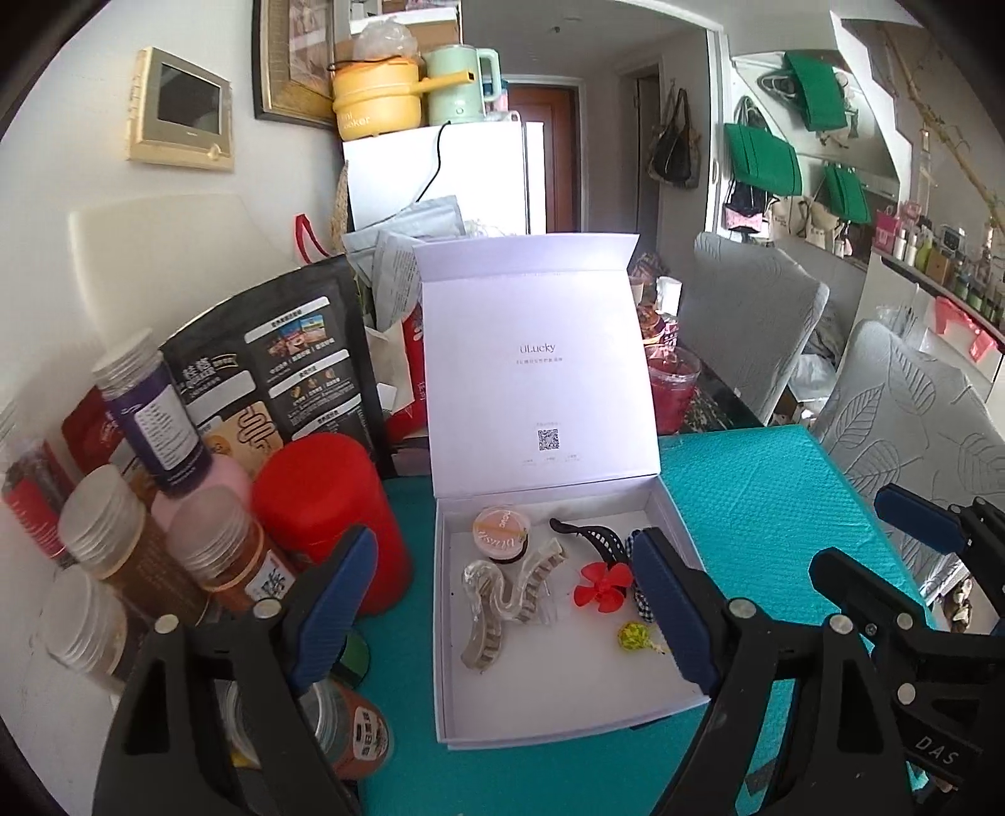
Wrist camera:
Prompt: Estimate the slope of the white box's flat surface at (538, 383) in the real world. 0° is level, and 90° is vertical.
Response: 42°

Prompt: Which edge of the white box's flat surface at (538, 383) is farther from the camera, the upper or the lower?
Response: The upper edge

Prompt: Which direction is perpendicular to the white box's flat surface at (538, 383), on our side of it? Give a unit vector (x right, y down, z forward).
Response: x=0.01, y=-0.16, z=-0.99

